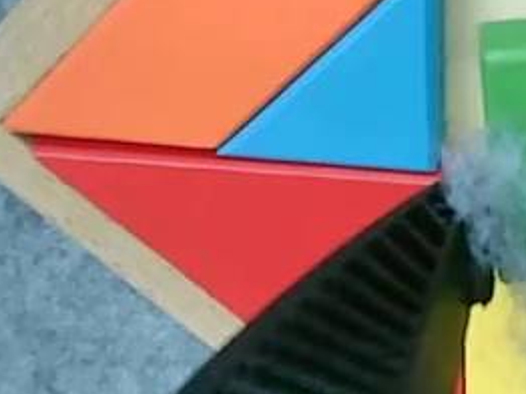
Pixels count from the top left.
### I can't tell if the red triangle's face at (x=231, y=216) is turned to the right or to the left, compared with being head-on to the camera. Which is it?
To the left

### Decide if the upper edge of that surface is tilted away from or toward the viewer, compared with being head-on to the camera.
Toward the viewer

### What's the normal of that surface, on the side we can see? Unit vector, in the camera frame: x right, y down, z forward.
(-0.32, 0.57, -0.76)

